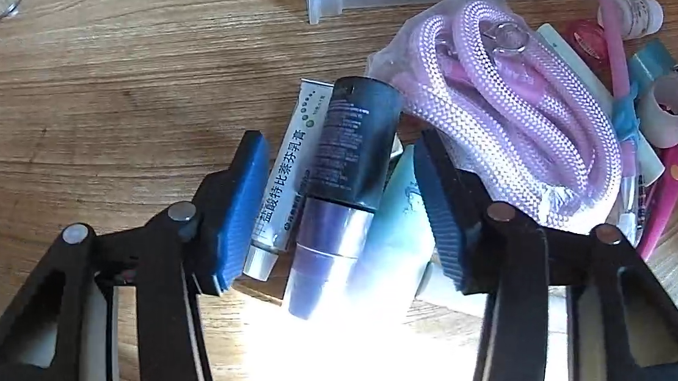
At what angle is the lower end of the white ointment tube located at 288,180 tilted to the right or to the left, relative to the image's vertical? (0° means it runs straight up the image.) 17° left
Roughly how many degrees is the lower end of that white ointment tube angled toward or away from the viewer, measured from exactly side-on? 12° toward
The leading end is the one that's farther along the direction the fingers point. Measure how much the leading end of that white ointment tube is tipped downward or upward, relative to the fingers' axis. 41° up
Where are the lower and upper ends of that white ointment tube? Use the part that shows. 257,280 and 320,79
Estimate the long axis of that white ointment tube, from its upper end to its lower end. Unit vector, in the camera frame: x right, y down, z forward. (-0.25, 0.95, -0.20)
